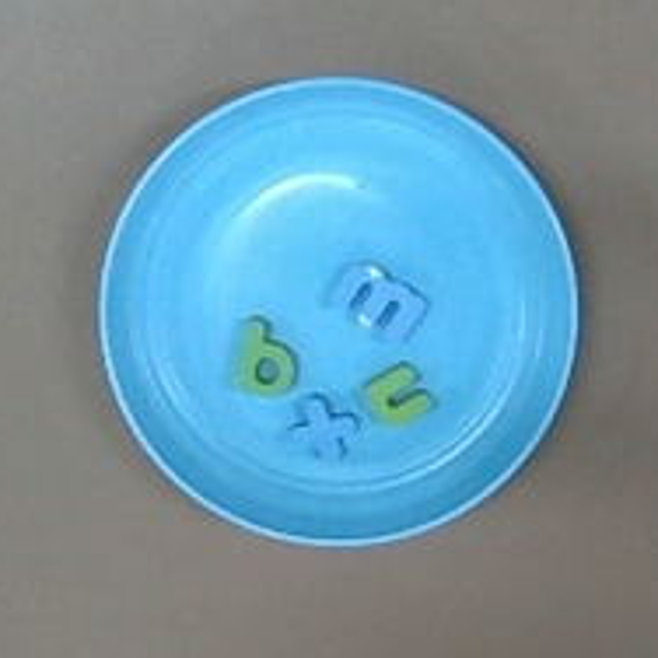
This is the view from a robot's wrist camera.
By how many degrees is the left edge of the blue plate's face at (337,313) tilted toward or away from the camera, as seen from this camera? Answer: 1° away from the camera
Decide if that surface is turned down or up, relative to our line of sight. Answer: down
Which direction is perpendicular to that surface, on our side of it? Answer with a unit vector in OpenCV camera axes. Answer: (-0.02, 0.19, -0.98)
